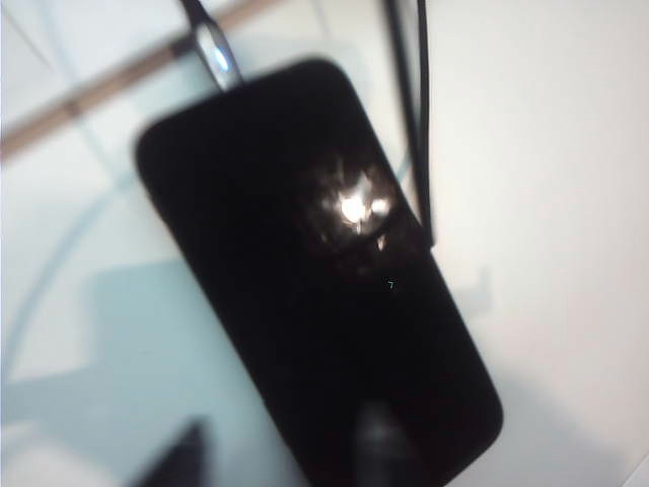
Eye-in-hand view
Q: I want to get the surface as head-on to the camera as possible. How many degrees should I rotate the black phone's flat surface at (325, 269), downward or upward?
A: Turn it up by 4 degrees
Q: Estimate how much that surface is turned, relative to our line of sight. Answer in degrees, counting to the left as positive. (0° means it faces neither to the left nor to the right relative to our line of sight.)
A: -18
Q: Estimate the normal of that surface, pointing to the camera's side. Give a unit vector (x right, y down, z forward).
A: [0.31, 0.01, -0.95]
